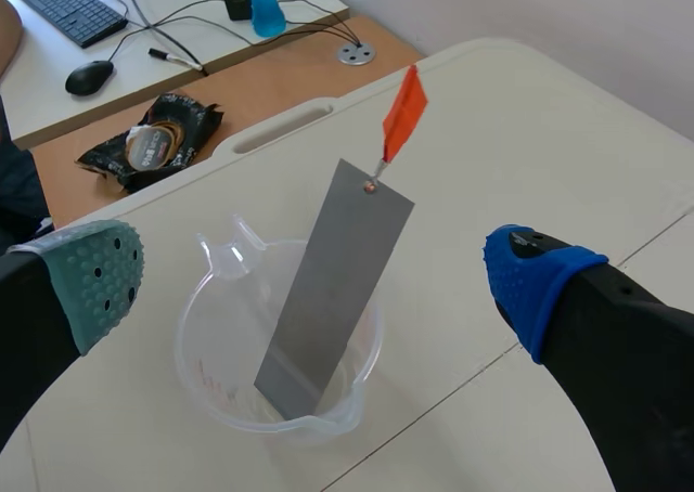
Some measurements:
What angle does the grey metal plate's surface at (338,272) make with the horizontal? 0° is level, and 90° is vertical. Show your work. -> Normal (right, down, forward): x=-0.59, y=0.15, z=-0.79
Up: x=-0.06, y=-0.53, z=-0.84
Result: 52 degrees
